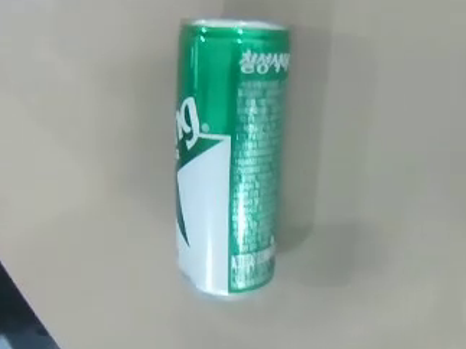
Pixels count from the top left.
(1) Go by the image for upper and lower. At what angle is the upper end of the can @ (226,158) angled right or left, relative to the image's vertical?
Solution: 1 degree right
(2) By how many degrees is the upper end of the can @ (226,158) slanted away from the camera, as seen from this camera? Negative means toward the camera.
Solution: -17
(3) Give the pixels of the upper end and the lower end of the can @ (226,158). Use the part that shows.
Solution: (233,20) and (226,296)
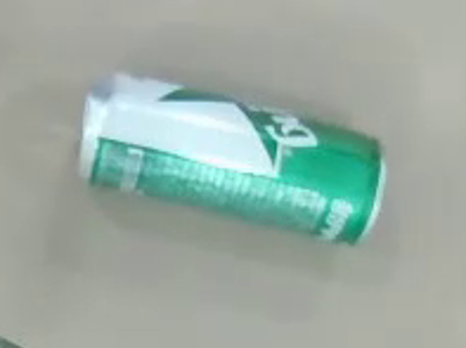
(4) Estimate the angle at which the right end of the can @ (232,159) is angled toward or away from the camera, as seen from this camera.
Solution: 8 degrees away from the camera
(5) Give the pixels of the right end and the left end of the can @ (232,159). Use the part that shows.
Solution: (381,201) and (81,122)
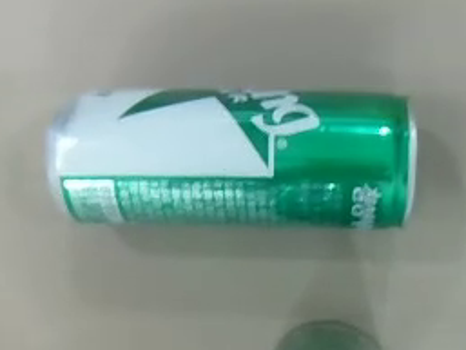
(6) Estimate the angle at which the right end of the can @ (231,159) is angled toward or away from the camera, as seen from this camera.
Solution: 10 degrees toward the camera
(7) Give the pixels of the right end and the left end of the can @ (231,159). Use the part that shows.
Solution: (415,165) and (47,159)
